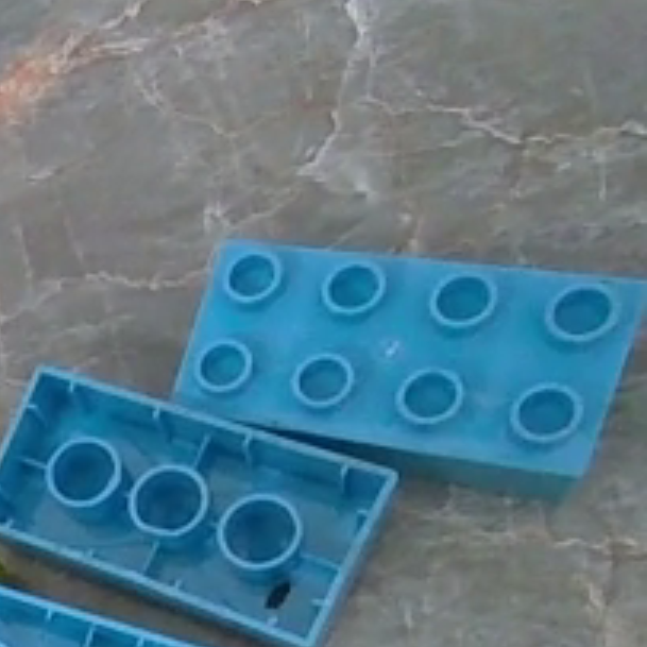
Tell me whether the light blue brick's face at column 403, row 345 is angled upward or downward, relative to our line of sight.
upward

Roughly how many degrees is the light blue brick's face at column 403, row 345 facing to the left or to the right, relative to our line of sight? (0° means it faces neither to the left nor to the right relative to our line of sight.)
0 degrees

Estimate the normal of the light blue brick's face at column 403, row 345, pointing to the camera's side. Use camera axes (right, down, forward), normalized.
[-0.05, -0.33, -0.94]

